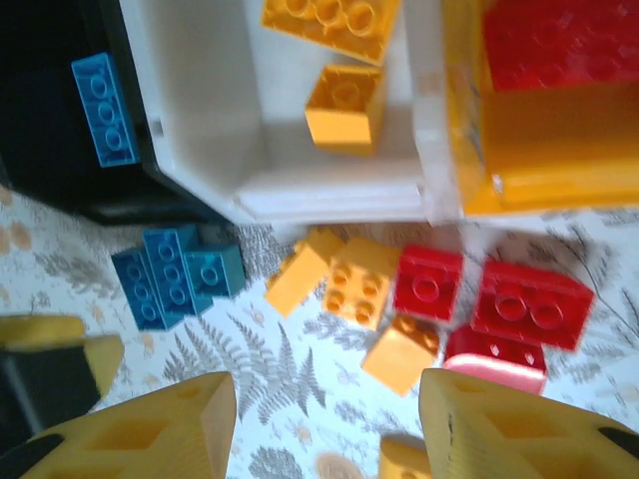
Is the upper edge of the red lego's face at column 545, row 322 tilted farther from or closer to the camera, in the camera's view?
Closer
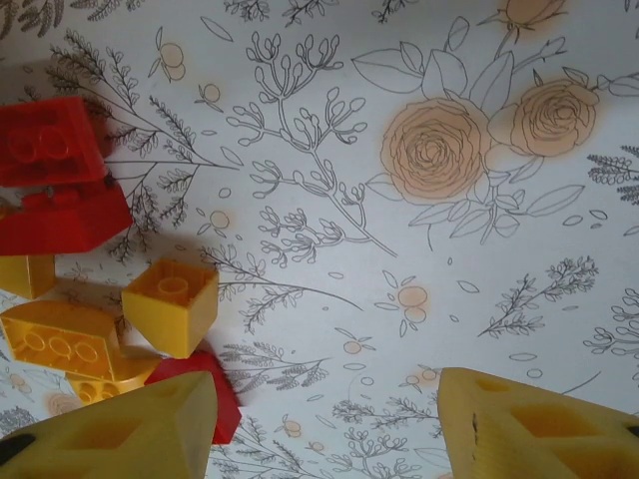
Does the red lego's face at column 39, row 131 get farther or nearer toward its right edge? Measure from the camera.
Nearer
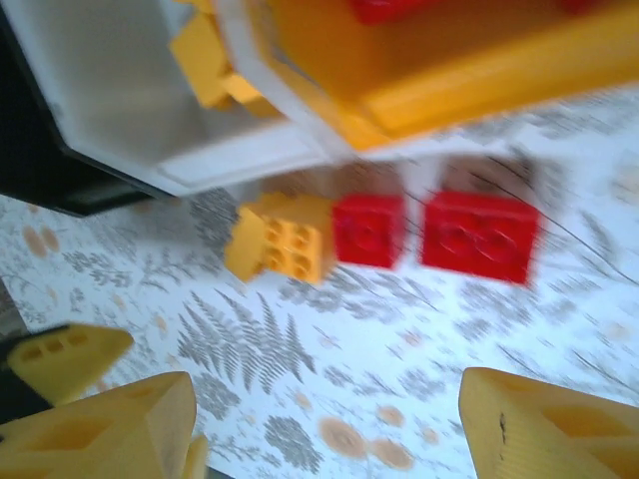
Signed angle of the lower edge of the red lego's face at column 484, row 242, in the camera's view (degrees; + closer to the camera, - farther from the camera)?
-22
